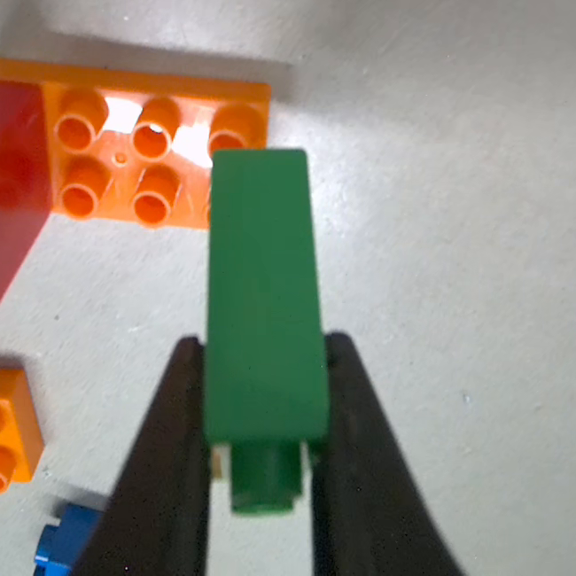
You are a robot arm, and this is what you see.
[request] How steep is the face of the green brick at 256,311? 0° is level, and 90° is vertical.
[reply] 70°.
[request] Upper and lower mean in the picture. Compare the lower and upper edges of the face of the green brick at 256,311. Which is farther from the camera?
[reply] The upper edge.
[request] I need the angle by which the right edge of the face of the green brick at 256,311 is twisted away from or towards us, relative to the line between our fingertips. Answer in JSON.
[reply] {"direction": "away", "degrees": 2}
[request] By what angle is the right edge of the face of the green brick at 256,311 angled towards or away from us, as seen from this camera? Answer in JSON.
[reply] {"direction": "away", "degrees": 1}
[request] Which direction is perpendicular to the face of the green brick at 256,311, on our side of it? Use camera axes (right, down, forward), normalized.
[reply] [0.06, -0.45, -0.89]
